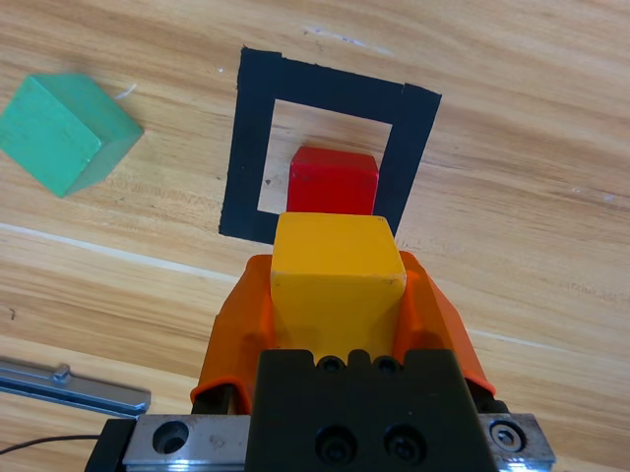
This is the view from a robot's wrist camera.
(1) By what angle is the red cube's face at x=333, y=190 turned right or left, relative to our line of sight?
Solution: 0°
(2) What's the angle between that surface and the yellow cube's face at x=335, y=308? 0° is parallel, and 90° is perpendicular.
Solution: 3°
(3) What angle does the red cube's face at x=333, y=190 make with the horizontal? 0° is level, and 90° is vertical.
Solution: 4°
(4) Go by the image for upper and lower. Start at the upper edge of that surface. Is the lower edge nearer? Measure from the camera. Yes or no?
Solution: no
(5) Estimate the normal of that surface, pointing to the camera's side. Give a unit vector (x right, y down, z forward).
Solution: (-0.04, 0.43, -0.90)
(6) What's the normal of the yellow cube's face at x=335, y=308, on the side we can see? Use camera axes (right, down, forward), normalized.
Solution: (0.00, 0.46, -0.89)
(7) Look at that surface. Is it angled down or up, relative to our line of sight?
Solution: down
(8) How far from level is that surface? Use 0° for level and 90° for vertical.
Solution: 6°
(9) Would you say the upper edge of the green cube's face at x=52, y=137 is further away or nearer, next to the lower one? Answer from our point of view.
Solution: nearer
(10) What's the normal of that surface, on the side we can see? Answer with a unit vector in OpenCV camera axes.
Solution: (-0.06, 0.37, -0.93)
